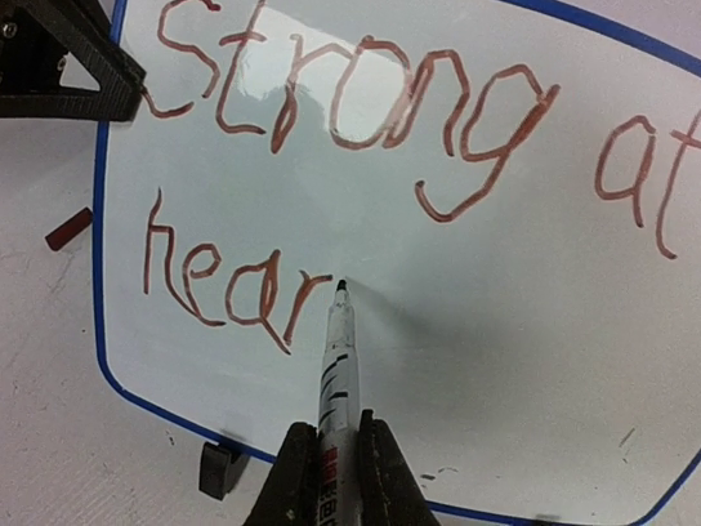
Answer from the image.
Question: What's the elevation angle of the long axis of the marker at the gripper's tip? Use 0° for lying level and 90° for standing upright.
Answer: 25 degrees

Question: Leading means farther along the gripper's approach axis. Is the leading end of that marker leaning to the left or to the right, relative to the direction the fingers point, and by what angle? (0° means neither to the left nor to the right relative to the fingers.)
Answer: Right by 1 degree

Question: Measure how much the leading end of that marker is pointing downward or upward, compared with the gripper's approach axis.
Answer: Down by 3 degrees

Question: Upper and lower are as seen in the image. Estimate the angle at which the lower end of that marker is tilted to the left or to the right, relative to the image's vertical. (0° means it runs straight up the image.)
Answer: Left by 1 degree

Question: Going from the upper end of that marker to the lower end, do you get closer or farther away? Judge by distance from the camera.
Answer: Closer

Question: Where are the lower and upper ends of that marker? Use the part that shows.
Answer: [338, 525] and [341, 280]

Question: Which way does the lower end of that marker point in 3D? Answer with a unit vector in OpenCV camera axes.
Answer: (0.01, 0.48, -0.88)

